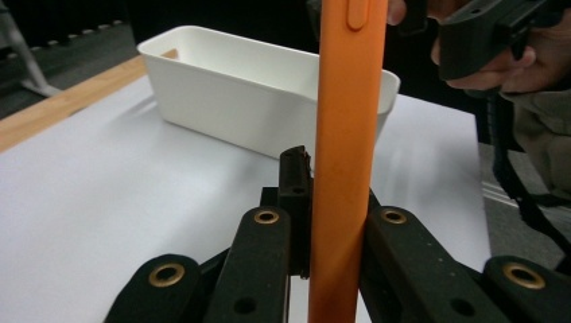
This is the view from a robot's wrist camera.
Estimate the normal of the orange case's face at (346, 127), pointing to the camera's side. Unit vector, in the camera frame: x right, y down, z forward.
[-0.02, 0.25, -0.97]
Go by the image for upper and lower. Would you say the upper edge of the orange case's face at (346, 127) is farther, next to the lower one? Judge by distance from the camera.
No
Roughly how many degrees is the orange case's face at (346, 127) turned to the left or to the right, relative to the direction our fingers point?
1 deg to the left
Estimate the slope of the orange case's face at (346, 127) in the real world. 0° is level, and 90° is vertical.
62 deg
